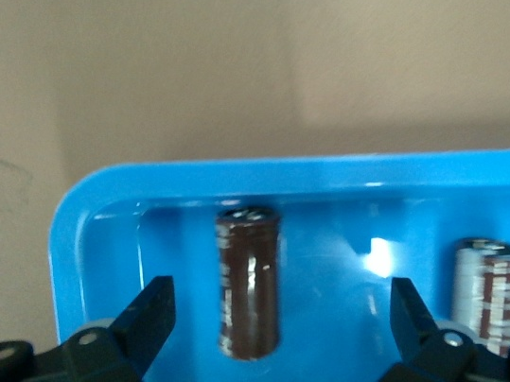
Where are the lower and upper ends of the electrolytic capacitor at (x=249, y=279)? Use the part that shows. (x=252, y=360) and (x=246, y=206)
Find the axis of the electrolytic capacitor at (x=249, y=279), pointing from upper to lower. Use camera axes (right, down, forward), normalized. x=0.04, y=0.99, z=0.16
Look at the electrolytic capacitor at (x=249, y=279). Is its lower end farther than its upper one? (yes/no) yes
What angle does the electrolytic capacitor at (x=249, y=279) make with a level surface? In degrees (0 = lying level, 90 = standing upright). 1 deg
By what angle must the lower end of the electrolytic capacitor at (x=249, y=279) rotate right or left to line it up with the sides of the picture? turn it 2 deg left
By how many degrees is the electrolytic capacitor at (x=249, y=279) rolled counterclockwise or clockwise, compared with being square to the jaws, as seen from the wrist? 0 deg
